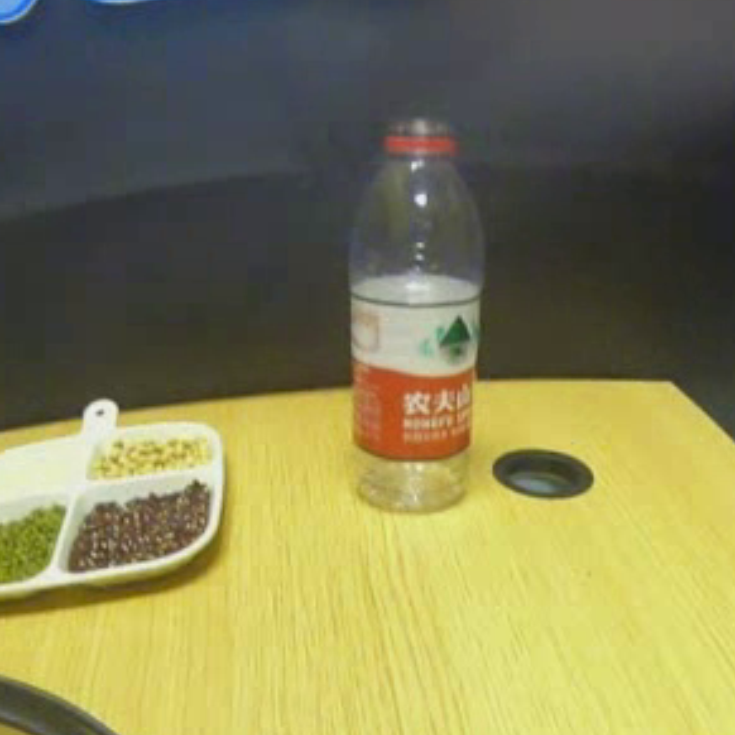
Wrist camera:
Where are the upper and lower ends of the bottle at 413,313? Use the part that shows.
413,119 and 411,511
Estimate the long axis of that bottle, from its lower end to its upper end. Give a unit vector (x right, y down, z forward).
x=-0.01, y=-0.98, z=-0.20
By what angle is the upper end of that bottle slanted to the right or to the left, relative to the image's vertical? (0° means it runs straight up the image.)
0 degrees
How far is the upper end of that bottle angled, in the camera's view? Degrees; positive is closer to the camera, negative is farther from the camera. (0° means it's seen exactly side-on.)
8
